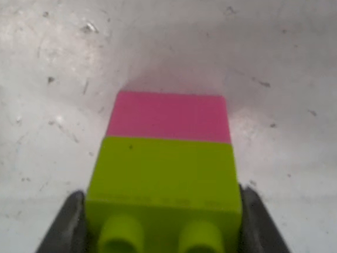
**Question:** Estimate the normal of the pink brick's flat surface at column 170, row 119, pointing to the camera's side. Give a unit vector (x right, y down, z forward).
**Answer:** x=0.04, y=-0.85, z=-0.53

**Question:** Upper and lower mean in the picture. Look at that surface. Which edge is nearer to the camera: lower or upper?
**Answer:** Lower.

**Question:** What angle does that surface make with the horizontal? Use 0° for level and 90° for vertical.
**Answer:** 87 degrees.

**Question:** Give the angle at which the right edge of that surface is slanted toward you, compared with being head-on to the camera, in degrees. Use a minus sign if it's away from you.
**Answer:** -4

